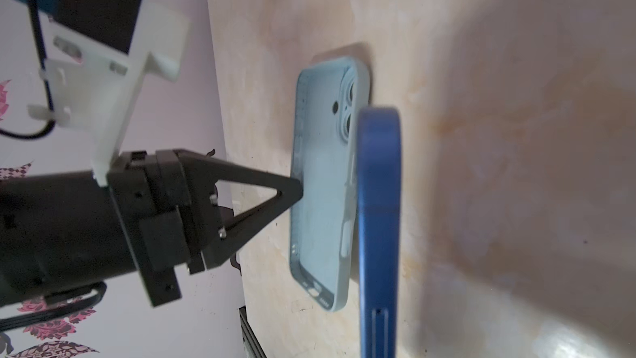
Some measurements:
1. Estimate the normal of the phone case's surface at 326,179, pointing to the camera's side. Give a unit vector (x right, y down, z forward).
x=-0.87, y=0.02, z=-0.50
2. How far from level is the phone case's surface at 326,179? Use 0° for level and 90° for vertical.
5°
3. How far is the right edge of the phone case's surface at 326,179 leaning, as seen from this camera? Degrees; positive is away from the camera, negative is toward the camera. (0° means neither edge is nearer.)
-58
